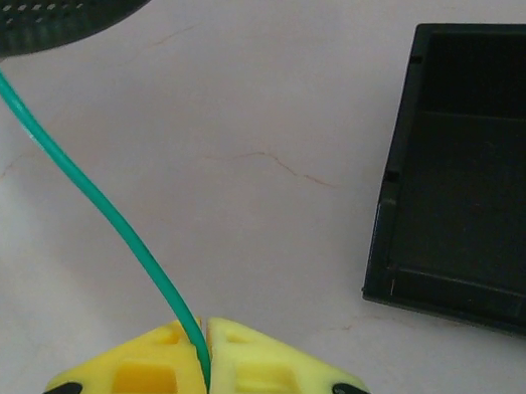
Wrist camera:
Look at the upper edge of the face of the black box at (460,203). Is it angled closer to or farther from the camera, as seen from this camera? farther
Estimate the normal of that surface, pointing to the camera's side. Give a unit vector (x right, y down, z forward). (-0.16, -0.49, -0.86)
